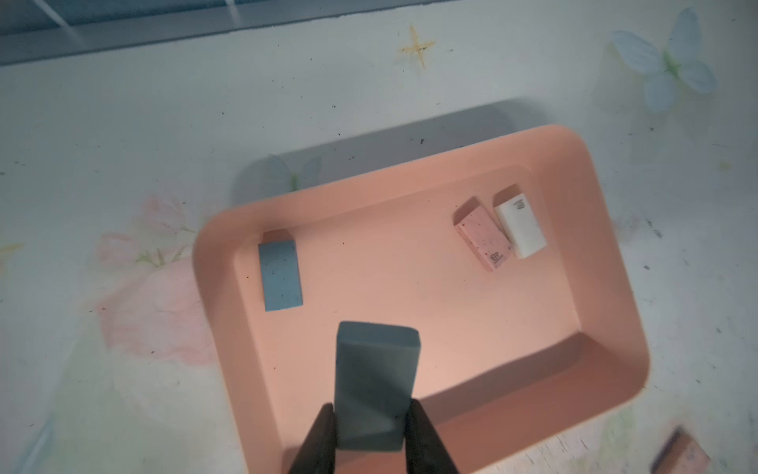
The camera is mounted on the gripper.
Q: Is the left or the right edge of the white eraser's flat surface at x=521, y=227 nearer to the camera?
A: the left edge
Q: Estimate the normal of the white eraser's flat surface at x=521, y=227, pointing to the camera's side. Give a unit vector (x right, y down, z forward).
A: [0.17, -0.12, -0.98]
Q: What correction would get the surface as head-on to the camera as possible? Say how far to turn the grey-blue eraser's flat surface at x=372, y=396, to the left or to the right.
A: turn it 2° to the left
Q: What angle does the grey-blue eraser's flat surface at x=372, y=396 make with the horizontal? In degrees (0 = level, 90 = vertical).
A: 20°
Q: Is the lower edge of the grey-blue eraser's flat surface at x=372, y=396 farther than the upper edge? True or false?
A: true
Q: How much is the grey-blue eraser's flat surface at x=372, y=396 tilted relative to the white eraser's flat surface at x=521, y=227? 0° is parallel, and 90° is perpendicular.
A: 19°
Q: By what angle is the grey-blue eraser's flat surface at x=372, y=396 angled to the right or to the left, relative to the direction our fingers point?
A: 1° to the right
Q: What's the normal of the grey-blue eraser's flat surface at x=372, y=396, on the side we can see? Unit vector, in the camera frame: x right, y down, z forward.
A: [0.05, 0.19, -0.98]
